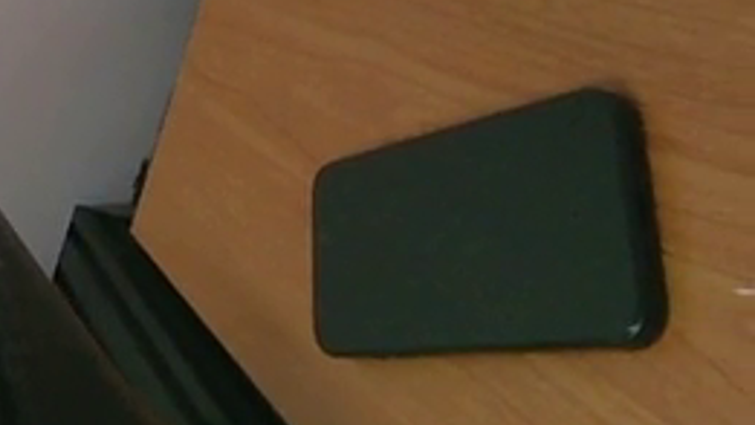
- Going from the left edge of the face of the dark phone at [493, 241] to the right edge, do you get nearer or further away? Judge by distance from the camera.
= Nearer.
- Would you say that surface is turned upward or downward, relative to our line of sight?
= Up.
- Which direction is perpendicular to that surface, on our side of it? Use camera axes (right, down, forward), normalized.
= (-0.81, -0.16, -0.57)
